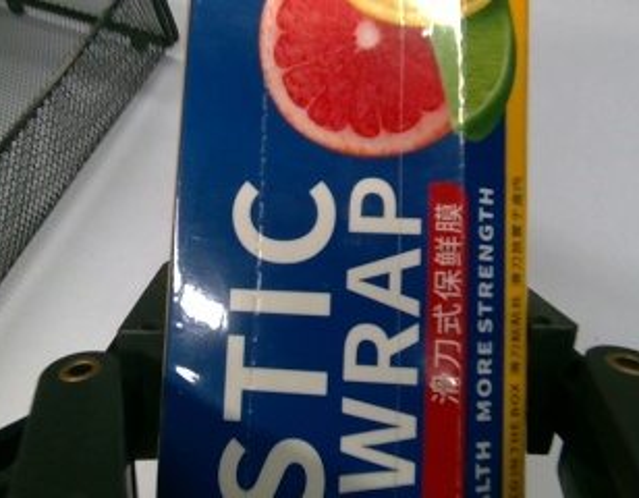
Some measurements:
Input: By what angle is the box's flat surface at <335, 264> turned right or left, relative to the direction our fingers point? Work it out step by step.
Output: Normal (right, down, forward): [0.00, -0.08, -1.00]
Fingers: [-0.08, -0.31, 0.95]
Result: Left by 5 degrees
